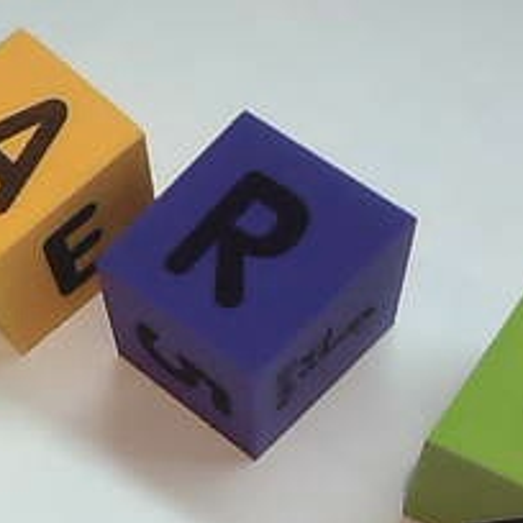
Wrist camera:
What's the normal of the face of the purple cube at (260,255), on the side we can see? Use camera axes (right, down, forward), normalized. [-0.03, -0.48, -0.88]
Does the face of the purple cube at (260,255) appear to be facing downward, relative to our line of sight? no
